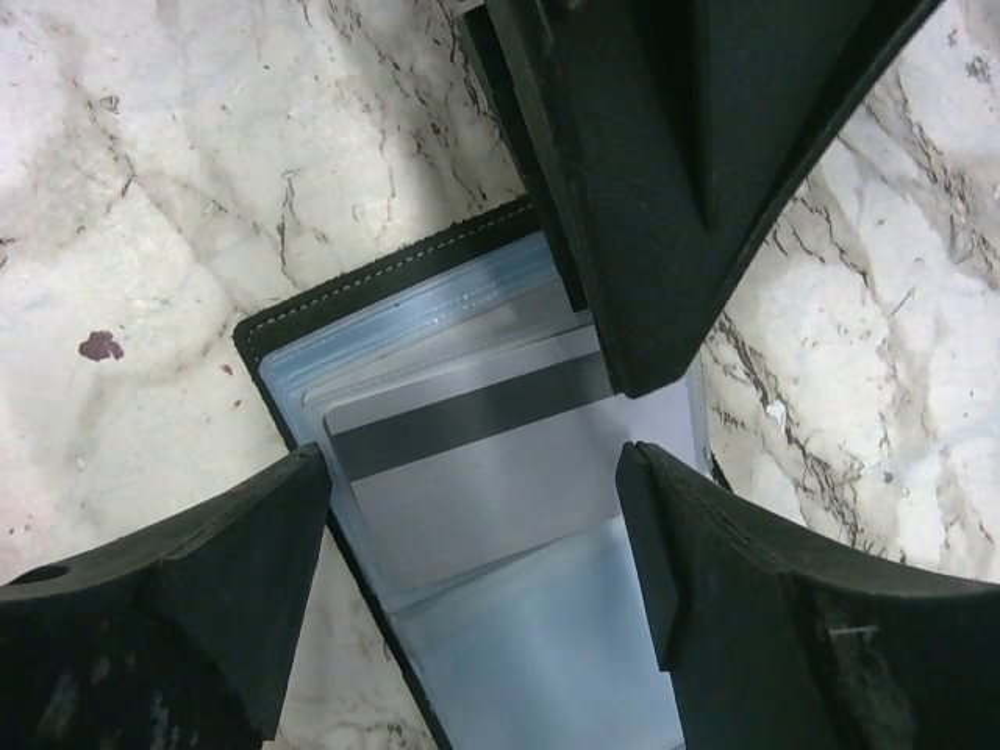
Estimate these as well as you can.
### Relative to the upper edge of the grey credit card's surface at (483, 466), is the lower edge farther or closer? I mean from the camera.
Farther

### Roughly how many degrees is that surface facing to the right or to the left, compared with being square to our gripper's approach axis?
Right by 13 degrees

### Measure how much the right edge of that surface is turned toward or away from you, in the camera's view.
Away by 8 degrees

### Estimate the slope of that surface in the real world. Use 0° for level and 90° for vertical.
7 degrees

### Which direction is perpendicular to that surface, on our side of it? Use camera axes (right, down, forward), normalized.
[0.16, 0.12, -0.98]

